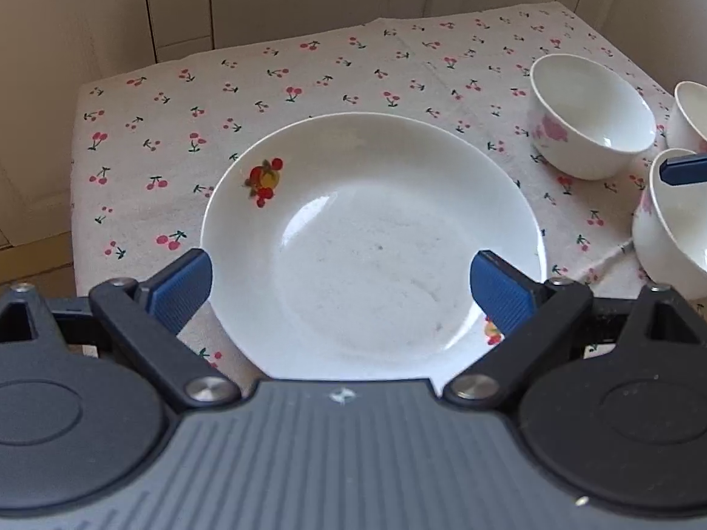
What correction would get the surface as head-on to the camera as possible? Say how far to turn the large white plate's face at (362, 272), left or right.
Turn it left by 9 degrees.
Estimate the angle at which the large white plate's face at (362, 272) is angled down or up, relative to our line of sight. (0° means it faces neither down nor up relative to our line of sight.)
Up by 29 degrees.
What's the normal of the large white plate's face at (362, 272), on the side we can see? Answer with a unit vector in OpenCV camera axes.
[0.12, -0.49, -0.86]
